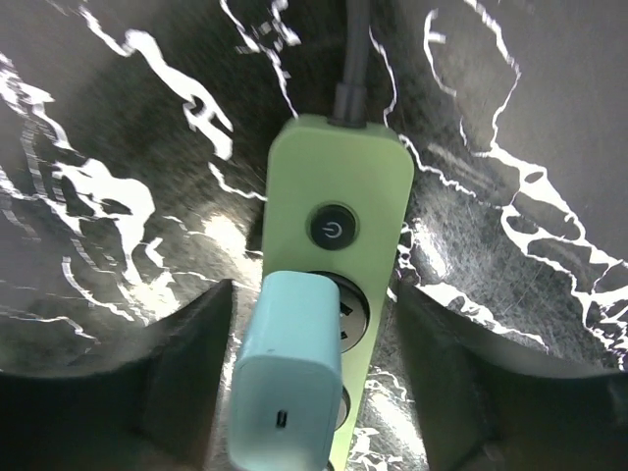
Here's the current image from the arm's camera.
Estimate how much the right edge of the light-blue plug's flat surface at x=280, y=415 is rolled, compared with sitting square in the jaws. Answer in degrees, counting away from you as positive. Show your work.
Normal (right, down, forward): (-0.03, 0.36, -0.93)
Line between the fingertips: (1.00, -0.01, -0.01)
Result: -1
